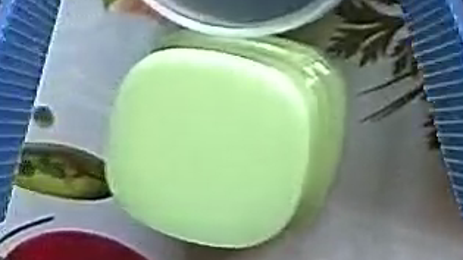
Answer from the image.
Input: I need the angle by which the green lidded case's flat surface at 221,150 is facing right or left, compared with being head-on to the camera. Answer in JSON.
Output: {"direction": "left", "degrees": 15}
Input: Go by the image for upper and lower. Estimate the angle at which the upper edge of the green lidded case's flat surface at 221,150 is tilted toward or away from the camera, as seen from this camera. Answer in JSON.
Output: {"direction": "toward", "degrees": 11}
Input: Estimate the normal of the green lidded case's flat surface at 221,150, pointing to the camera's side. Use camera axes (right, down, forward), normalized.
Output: (-0.24, 0.16, -0.96)
